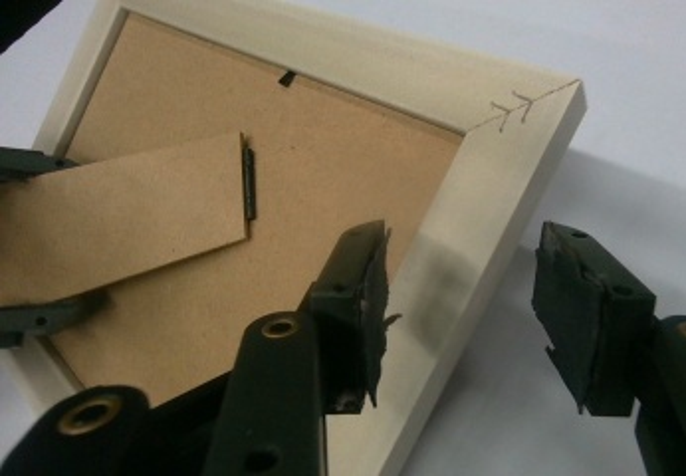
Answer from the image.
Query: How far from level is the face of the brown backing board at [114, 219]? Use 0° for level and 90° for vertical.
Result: 31 degrees.
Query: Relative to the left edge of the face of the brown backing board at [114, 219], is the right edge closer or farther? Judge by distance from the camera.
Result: Closer.
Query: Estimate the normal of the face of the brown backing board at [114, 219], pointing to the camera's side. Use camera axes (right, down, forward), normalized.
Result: [-0.18, 0.02, -0.98]
